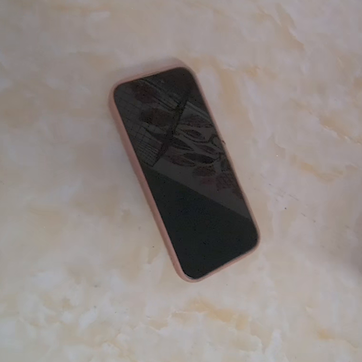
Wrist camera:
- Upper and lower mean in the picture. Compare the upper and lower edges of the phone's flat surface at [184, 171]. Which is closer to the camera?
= The lower edge.
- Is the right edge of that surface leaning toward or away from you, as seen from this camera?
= Away from me.
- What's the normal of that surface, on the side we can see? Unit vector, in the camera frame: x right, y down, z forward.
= x=0.33, y=-0.24, z=-0.91
